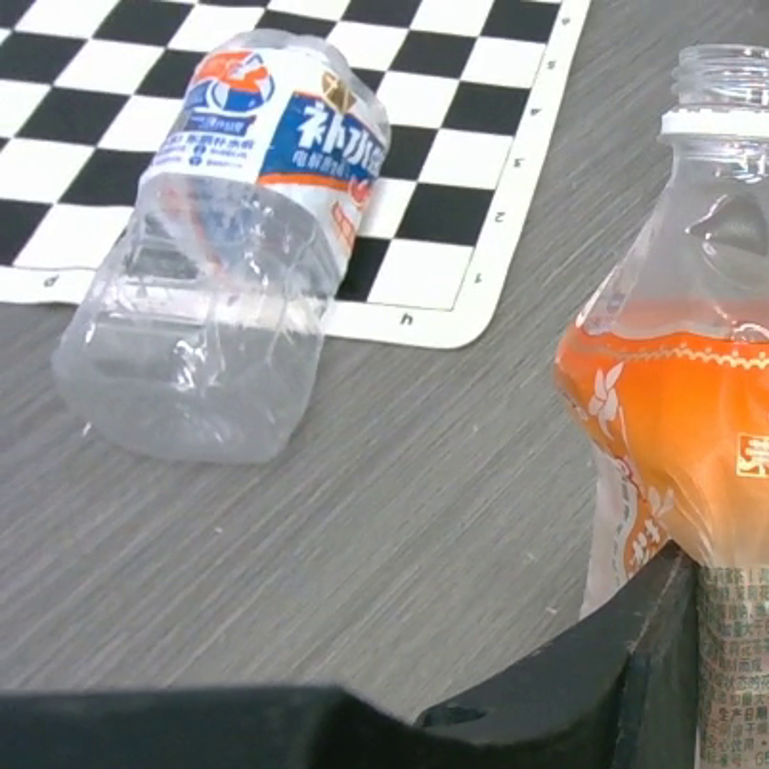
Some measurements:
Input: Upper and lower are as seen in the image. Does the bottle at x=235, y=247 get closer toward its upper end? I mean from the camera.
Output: no
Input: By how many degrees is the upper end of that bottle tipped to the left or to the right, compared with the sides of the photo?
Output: right by 23°
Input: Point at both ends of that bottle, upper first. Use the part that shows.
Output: x=323, y=42 and x=146, y=454
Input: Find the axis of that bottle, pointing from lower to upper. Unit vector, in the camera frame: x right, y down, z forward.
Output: x=0.25, y=-0.87, z=0.43
